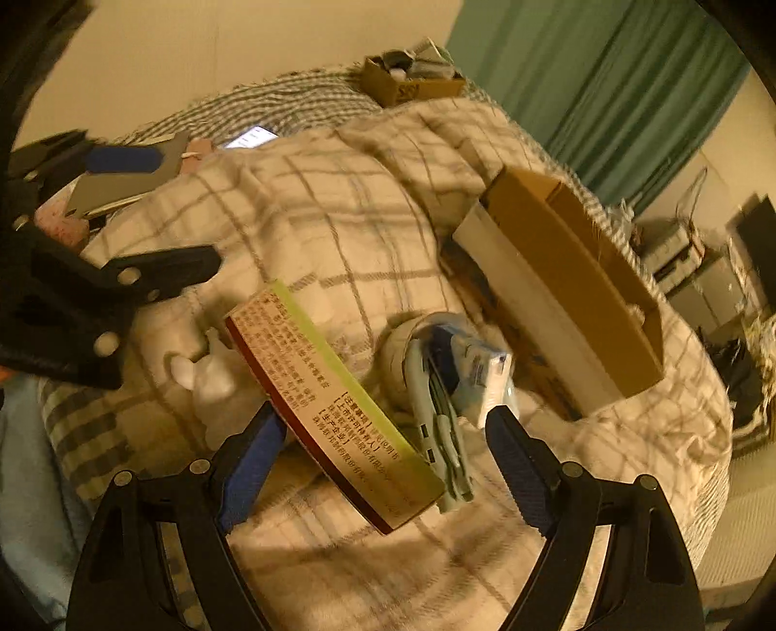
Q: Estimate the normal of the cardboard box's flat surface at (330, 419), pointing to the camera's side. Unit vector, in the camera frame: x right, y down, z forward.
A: [0.07, -0.31, -0.95]
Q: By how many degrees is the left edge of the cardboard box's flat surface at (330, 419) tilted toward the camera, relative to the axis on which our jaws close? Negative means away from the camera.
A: 4
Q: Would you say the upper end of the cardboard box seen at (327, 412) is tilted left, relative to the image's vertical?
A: yep
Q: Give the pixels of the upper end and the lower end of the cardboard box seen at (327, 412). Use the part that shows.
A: (249, 298) and (417, 517)
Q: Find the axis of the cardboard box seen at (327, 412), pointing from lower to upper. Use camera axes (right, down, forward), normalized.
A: [-0.63, -0.75, 0.20]
